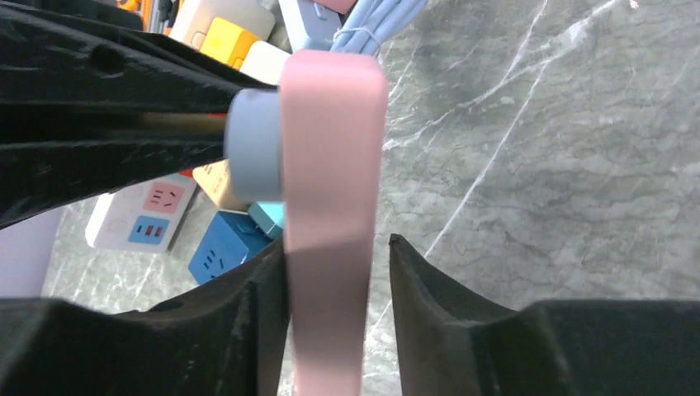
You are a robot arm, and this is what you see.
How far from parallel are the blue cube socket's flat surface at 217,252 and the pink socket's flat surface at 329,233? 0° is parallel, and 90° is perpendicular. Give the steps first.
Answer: Normal (right, down, forward): [-0.53, -0.16, -0.83]
Other normal: [0.00, 0.45, -0.89]
Result: 48 deg
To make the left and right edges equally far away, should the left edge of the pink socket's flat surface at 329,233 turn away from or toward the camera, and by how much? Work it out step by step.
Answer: Normal (right, down, forward): [0.00, 0.45, -0.89]
Result: Turn it 4 deg toward the camera
